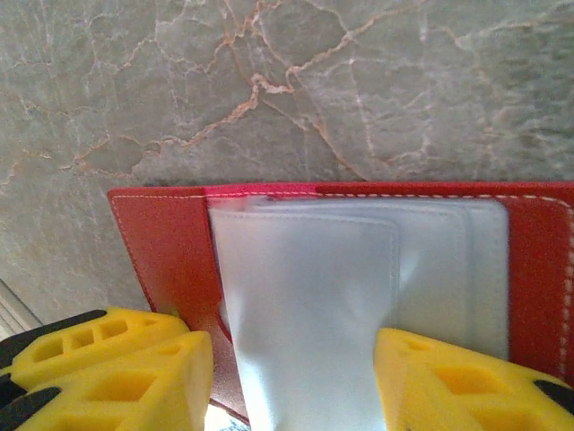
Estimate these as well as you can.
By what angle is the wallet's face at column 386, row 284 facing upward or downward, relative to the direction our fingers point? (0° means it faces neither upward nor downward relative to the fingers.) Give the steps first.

Normal (right, down, forward): (-0.54, 0.31, -0.78)
Fingers: (0.01, -0.44, 0.90)
Result: 5° upward

